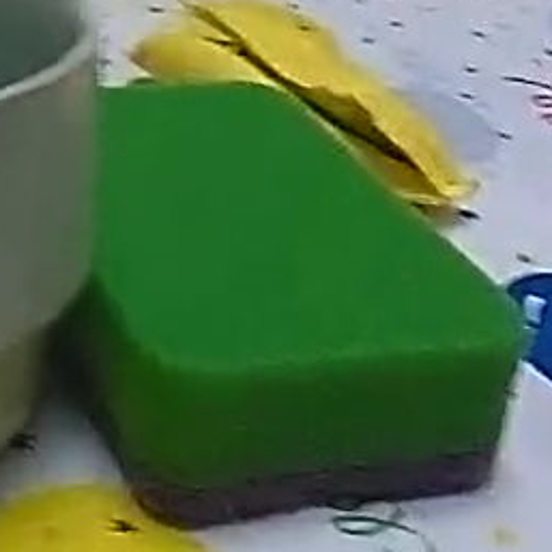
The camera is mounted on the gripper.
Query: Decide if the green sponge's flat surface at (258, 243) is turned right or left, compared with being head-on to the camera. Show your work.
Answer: Normal (right, down, forward): [0.15, -0.86, -0.50]
Result: right
